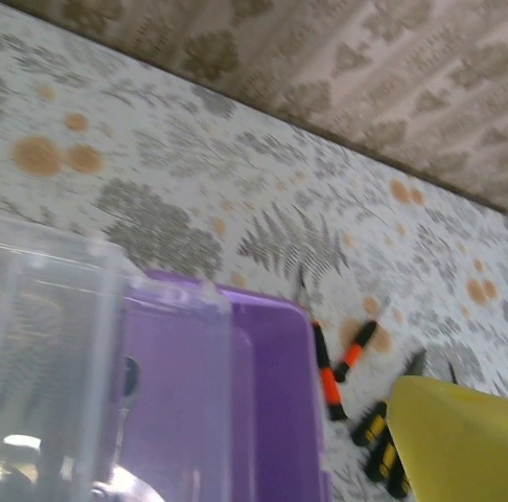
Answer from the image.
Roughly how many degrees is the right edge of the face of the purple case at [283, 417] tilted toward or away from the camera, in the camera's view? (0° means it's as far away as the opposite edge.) 49 degrees toward.
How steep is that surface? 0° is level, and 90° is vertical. 89 degrees.
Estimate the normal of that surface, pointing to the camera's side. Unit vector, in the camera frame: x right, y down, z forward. x=-0.79, y=-0.22, z=-0.57
